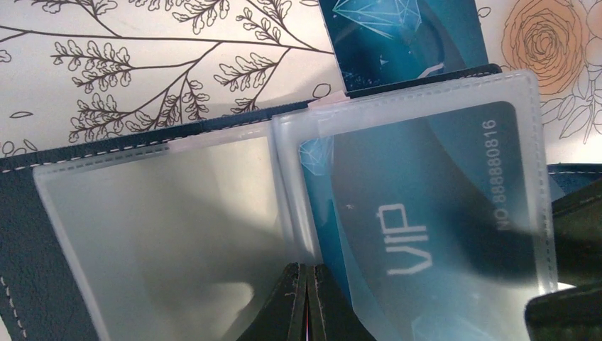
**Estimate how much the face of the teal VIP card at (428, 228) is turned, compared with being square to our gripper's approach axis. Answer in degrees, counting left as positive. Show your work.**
Normal (right, down, forward): [-0.29, 0.20, -0.94]
Fingers: [0.02, -0.42, 0.91]
Result: 16

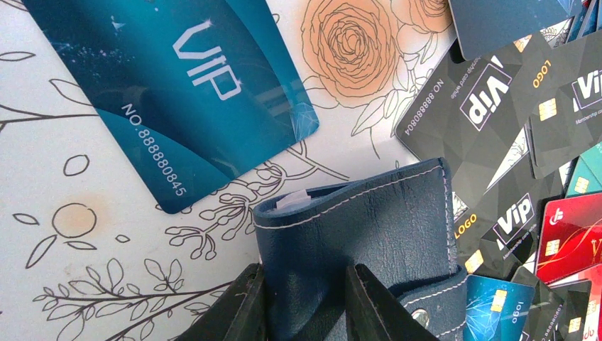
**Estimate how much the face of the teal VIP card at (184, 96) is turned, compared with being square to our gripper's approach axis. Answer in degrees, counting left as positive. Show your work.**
Normal (right, down, forward): [0.41, 0.12, -0.90]
Fingers: [0.02, -0.42, 0.91]
Result: -27

